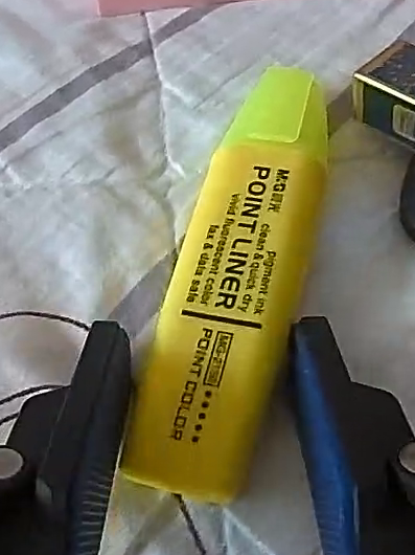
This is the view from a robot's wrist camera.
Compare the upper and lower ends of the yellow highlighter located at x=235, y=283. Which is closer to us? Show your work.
Ends: lower x=169, y=495; upper x=297, y=67
Axis, upper to lower (right, down, forward): [-0.28, 0.85, -0.45]
Result: the lower end
